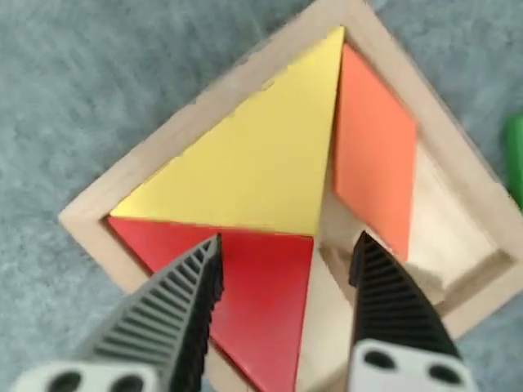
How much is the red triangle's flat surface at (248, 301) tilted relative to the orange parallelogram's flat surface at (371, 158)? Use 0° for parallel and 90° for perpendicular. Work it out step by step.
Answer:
Normal (right, down, forward): [0.03, 0.15, -0.99]
Other normal: [0.04, 0.14, -0.99]
Result: 1 degree
